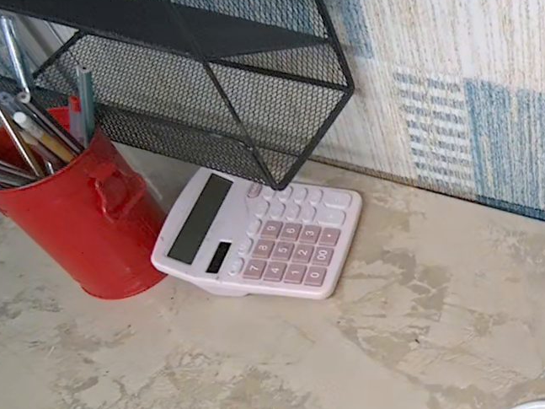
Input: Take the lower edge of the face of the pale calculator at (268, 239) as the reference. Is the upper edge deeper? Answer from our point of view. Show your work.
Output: Normal (right, down, forward): x=-0.23, y=-0.70, z=-0.68
Result: Yes
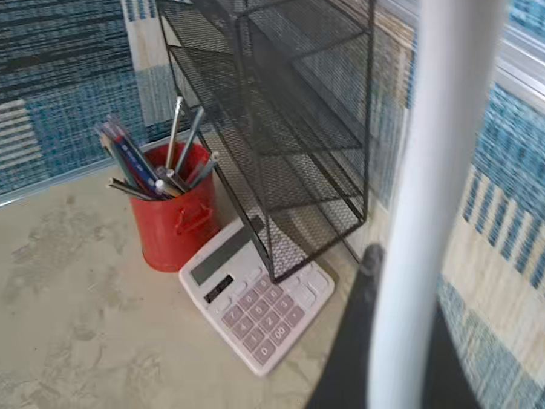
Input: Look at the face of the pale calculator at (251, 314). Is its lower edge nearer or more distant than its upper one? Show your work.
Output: Normal (right, down, forward): x=0.03, y=-0.56, z=-0.83
Result: Nearer
